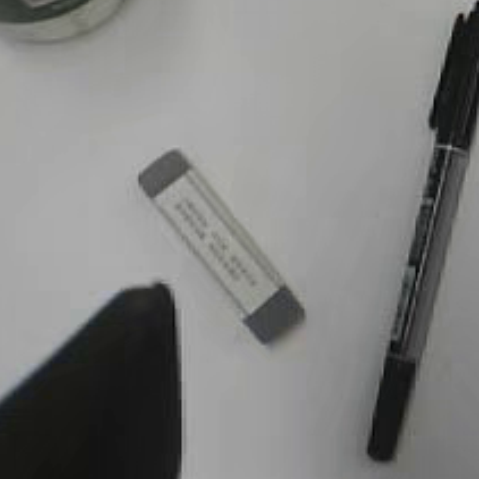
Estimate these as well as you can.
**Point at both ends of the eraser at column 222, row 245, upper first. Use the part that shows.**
column 155, row 162 and column 289, row 330

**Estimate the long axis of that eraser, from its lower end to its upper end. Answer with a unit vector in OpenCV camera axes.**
x=-0.62, y=-0.76, z=0.20

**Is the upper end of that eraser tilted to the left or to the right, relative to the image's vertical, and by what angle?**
39 deg left

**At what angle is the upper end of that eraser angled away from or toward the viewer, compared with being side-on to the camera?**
12 deg away

